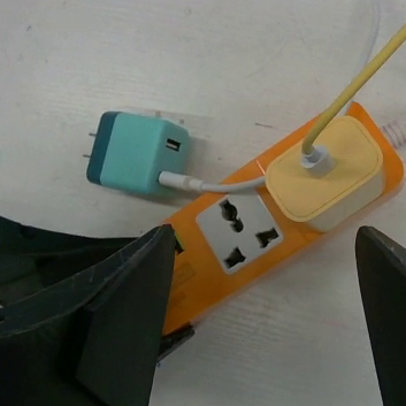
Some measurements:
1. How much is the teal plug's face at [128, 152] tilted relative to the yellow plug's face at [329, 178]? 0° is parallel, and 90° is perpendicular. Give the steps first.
Normal (right, down, forward): x=-0.36, y=-0.10, z=-0.93
Other normal: x=-0.35, y=-0.12, z=-0.93
Result: 1°
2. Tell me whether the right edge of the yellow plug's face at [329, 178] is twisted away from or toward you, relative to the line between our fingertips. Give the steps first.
Normal (right, down, forward): x=-0.35, y=-0.12, z=-0.93
Line between the fingertips: x=0.99, y=0.00, z=-0.14
Result: toward
